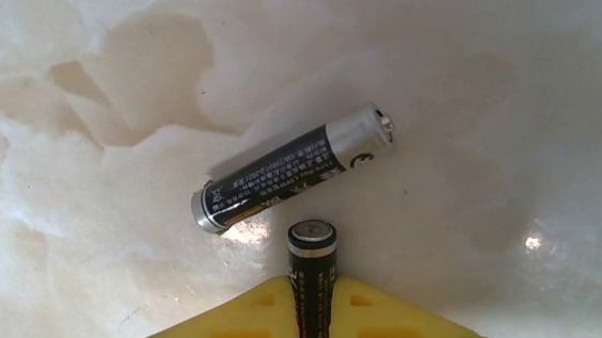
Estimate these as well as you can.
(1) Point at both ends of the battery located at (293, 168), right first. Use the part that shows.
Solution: (389, 117) and (195, 219)
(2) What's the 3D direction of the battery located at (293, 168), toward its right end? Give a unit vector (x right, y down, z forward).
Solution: (0.83, -0.43, -0.35)
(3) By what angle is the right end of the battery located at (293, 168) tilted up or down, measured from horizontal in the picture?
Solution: 28 deg up
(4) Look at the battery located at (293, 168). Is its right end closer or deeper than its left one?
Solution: Closer
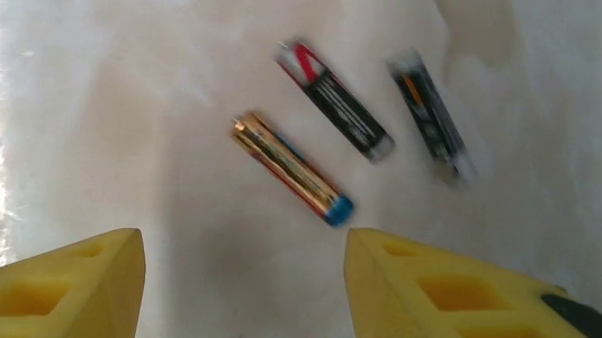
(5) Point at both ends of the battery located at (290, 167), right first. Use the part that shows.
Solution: (347, 220) and (236, 117)
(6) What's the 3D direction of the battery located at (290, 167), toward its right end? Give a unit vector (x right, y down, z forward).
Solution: (0.71, 0.65, 0.25)
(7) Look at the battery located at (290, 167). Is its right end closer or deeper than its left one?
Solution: Deeper
